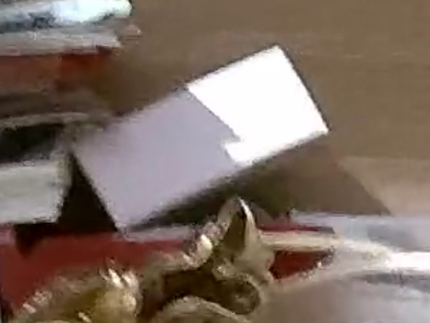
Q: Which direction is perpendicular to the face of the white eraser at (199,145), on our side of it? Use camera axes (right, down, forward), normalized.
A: (0.10, -0.14, -0.99)
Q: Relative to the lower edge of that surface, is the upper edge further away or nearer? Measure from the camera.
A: further away
